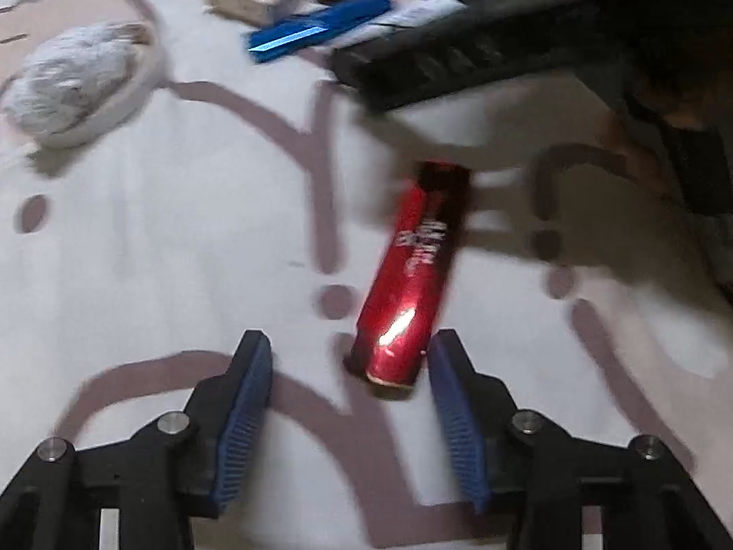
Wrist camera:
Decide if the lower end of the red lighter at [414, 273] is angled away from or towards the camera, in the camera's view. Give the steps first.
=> Ends: lower [376, 383]; upper [448, 162]
Axis, upper to lower (right, down, forward): (-0.33, 0.86, -0.40)
Result: towards
